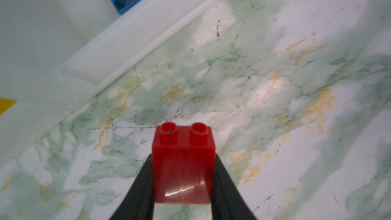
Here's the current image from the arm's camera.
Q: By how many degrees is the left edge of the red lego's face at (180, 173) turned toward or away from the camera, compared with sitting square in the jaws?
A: 2° away
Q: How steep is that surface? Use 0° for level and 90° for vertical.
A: 3°
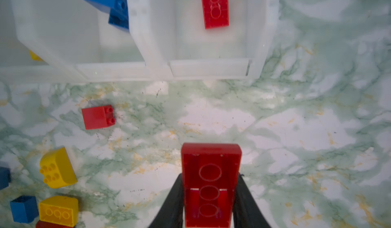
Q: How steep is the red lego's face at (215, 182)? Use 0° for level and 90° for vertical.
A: 15°
